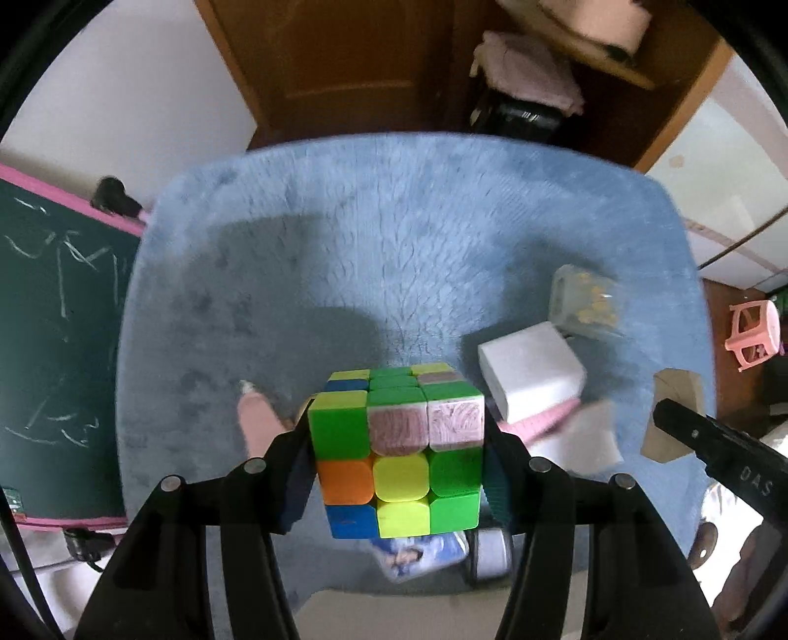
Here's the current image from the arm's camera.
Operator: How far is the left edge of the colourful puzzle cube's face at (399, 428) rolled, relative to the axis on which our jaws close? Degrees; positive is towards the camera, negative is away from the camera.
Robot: 0
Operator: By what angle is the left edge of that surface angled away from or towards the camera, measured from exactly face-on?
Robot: towards by 1°
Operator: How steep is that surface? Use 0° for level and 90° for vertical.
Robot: 15°
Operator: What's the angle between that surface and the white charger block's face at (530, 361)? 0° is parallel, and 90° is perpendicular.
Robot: 51°
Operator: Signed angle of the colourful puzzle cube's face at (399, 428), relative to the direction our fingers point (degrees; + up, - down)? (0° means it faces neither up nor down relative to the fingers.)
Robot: 13
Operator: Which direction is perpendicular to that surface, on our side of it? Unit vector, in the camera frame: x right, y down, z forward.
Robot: (0.00, 0.01, -1.00)
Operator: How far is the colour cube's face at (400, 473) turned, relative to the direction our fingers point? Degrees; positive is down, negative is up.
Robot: -13
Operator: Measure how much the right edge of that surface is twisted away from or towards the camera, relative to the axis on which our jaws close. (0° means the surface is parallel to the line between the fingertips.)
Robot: 0°
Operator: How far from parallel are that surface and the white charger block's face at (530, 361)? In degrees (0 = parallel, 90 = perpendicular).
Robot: 51°
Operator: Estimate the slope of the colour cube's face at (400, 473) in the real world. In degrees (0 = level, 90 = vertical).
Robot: 14°
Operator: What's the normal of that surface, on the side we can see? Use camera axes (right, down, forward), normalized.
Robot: (0.00, 0.00, -1.00)
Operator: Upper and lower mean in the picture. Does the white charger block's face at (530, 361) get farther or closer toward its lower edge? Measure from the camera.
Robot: closer
